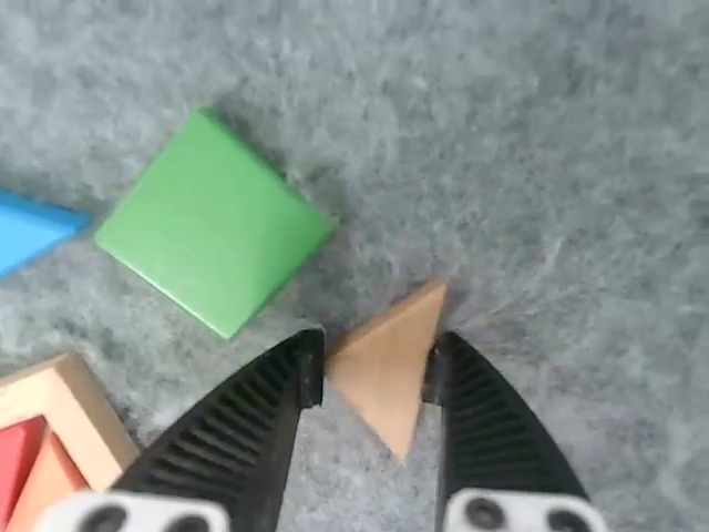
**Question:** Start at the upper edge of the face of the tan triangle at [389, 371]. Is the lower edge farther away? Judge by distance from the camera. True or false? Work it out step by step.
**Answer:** Normal (right, down, forward): x=-0.05, y=0.27, z=-0.96
Result: True.

